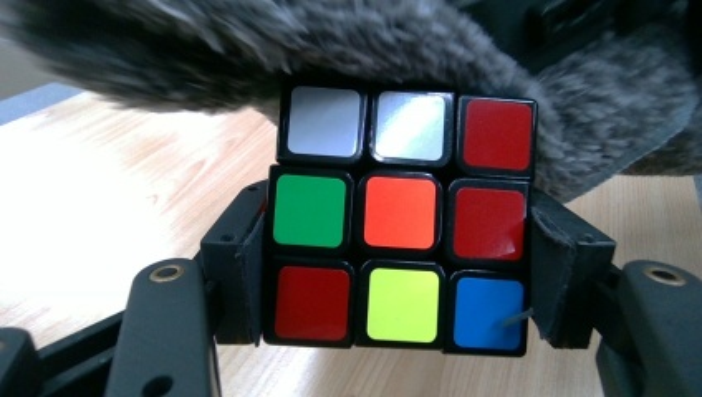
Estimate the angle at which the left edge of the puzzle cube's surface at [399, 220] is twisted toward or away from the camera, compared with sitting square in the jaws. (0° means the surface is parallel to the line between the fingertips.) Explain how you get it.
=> Normal (right, down, forward): (0.00, -0.05, -1.00)
Line between the fingertips: (1.00, 0.00, 0.00)
Result: 0°
